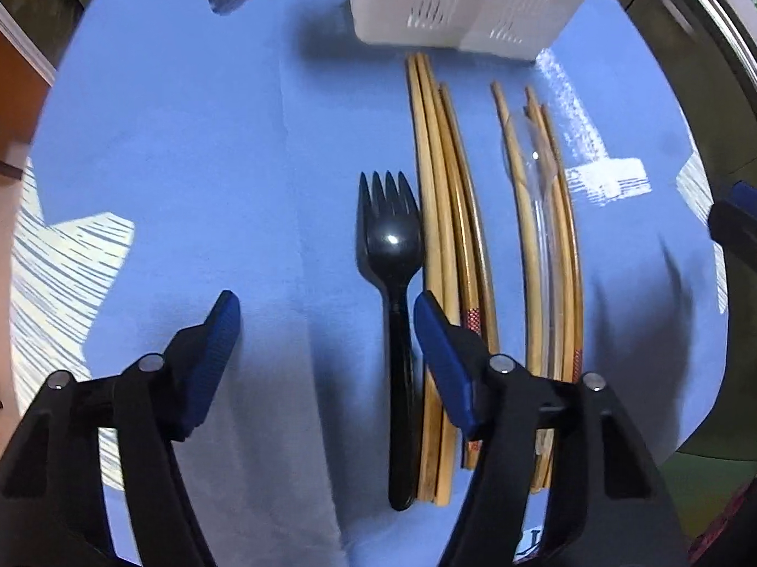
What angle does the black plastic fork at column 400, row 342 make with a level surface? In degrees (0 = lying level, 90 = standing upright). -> 1°
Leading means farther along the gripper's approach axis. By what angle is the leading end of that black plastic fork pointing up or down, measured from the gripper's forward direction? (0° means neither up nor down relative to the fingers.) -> Up by 58°
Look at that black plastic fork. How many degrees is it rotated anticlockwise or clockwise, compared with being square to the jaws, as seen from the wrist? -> Anticlockwise by 3°
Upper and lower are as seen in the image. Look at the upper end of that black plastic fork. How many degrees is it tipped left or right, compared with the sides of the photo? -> Left by 3°
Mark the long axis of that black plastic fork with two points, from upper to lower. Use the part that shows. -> column 386, row 171 and column 401, row 510
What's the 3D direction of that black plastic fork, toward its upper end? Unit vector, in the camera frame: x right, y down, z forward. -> [-0.07, -0.99, 0.08]
